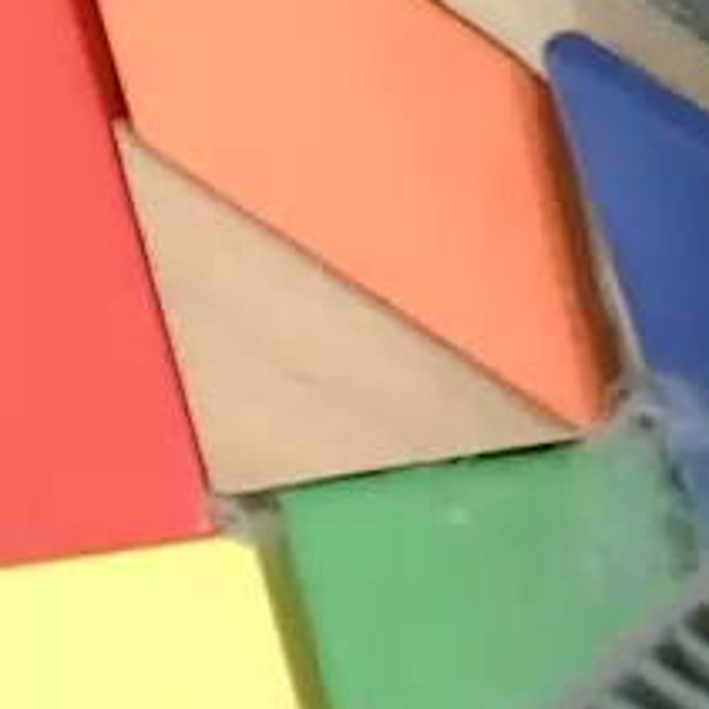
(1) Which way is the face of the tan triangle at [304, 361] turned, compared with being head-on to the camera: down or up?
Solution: down
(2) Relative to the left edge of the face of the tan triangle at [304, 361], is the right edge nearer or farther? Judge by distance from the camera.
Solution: nearer
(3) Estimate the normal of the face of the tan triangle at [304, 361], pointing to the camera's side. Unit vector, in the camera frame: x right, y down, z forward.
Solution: [-0.44, 0.27, -0.86]
